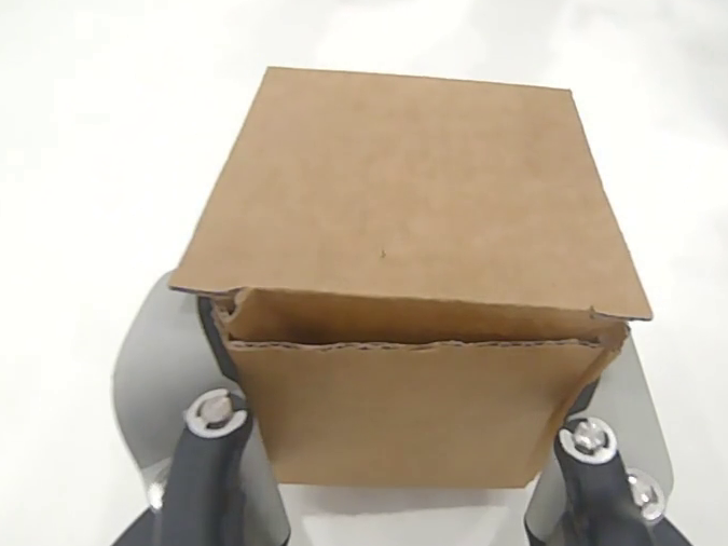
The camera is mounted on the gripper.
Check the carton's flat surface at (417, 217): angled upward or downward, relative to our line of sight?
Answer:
Up
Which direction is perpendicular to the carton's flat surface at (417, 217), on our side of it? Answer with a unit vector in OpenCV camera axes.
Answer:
x=0.01, y=-0.69, z=-0.72
